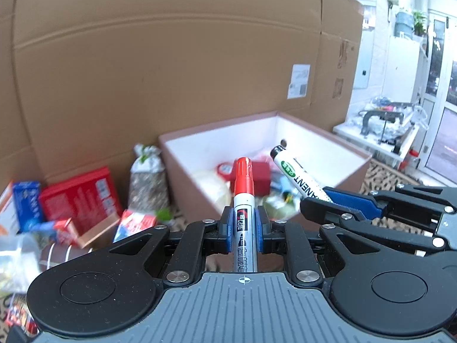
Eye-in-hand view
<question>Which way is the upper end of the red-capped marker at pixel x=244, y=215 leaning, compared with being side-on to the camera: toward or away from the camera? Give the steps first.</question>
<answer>Ends: upper x=244, y=157; lower x=245, y=272
Axis, lower to upper (right, down, forward): (0.05, -0.59, 0.81)
Result: away from the camera</answer>
